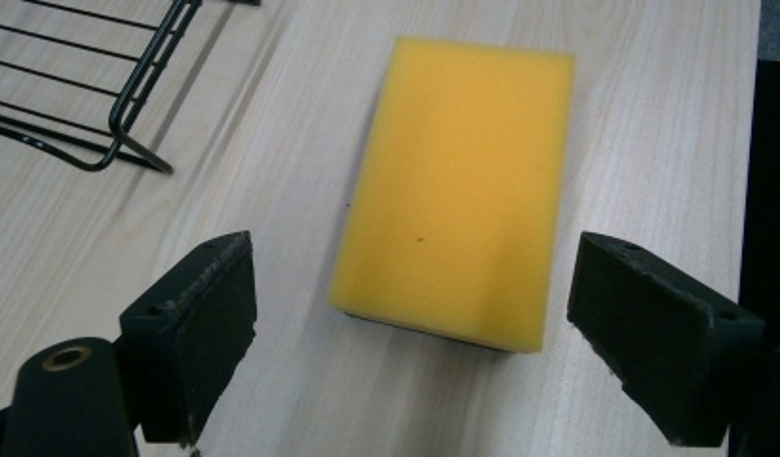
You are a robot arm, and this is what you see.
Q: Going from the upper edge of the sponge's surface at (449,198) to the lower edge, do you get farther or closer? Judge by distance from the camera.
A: Closer
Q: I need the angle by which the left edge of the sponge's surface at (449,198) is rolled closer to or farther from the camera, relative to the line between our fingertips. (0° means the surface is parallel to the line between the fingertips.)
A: 6° farther from the camera
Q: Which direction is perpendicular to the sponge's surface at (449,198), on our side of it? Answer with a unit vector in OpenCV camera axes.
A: [-0.08, -0.30, -0.95]
